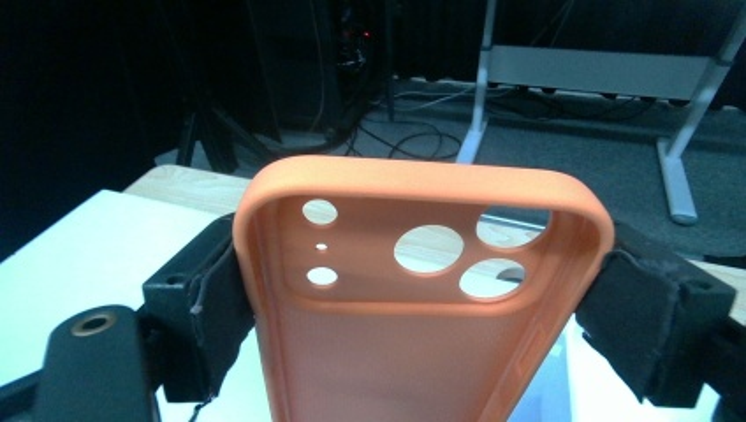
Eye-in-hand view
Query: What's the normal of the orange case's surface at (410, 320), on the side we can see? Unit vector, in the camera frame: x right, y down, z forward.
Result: x=0.00, y=0.51, z=-0.86
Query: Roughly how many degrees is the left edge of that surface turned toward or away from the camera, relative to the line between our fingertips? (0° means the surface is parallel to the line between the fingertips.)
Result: 0°
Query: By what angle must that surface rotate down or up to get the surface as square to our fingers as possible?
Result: turn it 12° up
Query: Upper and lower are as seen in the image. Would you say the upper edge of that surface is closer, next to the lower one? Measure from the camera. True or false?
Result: true
